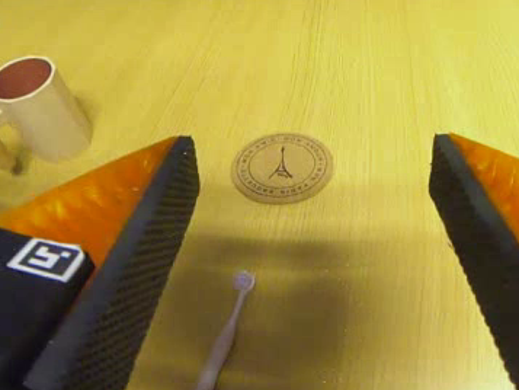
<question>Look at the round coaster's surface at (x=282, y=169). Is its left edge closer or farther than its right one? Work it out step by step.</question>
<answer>Normal (right, down, forward): x=-0.20, y=-0.51, z=-0.83
Result: Farther</answer>
